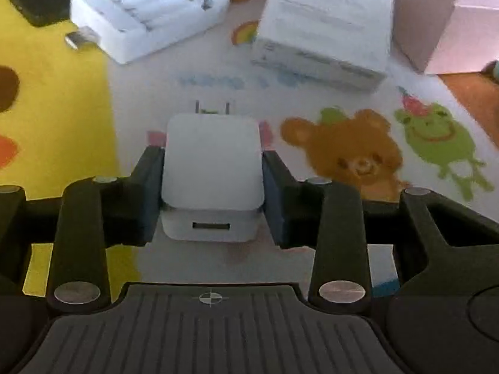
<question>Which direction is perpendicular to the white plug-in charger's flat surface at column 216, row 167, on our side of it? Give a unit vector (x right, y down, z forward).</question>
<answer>x=0.08, y=-0.53, z=-0.85</answer>
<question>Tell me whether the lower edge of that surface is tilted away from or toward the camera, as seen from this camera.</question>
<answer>Toward.</answer>
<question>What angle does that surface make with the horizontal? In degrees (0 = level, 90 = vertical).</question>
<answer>9 deg.</answer>
